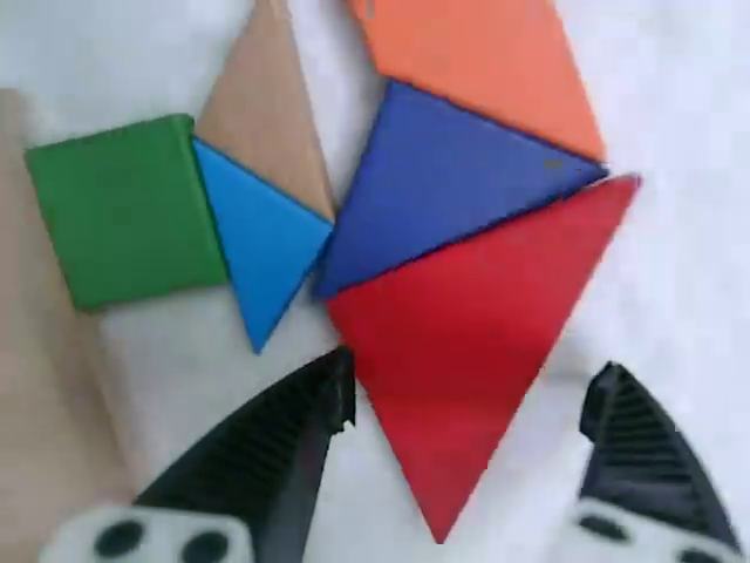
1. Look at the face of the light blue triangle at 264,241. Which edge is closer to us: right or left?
The right edge
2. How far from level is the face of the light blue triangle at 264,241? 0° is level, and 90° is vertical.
4°
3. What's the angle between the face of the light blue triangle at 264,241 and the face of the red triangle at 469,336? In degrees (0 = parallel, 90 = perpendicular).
1°
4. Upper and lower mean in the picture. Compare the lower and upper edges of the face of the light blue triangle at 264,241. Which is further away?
The lower edge
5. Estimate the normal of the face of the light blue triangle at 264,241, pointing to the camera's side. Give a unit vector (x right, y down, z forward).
[-0.13, 0.34, -0.93]
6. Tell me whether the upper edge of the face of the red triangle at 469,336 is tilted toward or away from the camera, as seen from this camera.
Toward the camera
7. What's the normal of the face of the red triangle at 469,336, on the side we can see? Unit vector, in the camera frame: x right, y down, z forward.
[-0.14, 0.35, -0.93]
